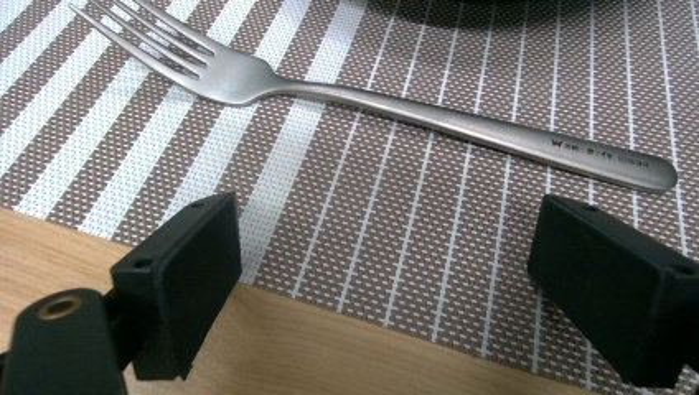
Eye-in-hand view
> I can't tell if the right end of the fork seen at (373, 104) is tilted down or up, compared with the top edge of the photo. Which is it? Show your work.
Ends: right (677, 179); left (71, 31)
Result: Down.
